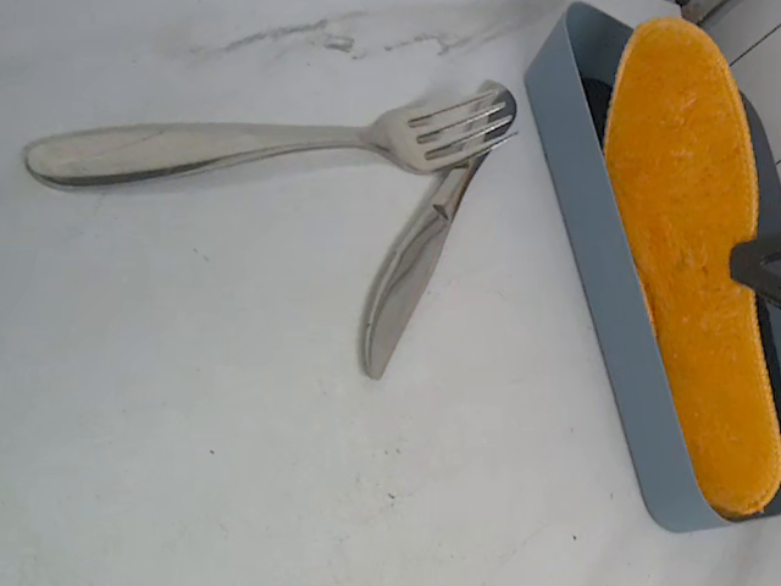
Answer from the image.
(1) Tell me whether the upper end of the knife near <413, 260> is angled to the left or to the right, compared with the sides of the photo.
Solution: To the right
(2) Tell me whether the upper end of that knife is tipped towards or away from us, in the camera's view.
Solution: Away from us
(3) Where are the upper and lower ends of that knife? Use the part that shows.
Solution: <469, 146> and <359, 371>
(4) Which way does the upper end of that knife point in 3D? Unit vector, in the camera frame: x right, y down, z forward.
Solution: [0.37, -0.67, 0.64]
